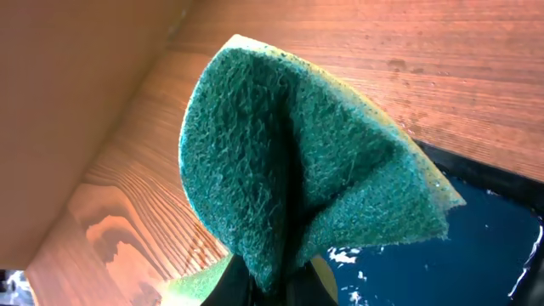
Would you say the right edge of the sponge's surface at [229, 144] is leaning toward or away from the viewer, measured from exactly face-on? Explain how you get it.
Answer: Normal (right, down, forward): [-0.21, 0.23, -0.95]
Result: toward
